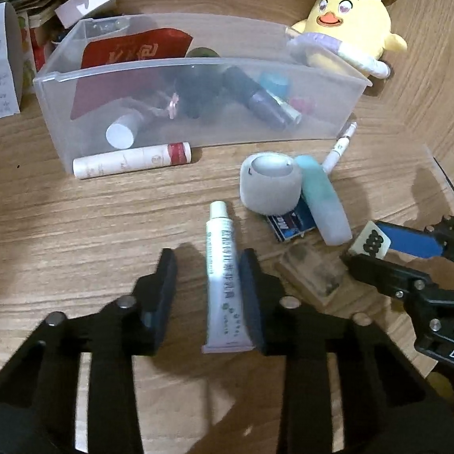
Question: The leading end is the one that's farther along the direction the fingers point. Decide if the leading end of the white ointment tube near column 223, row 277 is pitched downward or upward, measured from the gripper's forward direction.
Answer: Up

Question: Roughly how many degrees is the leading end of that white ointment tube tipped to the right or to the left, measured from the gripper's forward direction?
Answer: Left by 2°

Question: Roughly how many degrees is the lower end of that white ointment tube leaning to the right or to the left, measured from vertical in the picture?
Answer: Right by 3°

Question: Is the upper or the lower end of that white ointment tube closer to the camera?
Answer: Lower

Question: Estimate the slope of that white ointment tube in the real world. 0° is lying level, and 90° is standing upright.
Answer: 4°

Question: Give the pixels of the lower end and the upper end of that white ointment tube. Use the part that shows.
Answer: column 227, row 352 and column 218, row 201

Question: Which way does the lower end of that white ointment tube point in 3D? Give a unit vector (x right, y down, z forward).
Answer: (0.07, 0.83, -0.55)

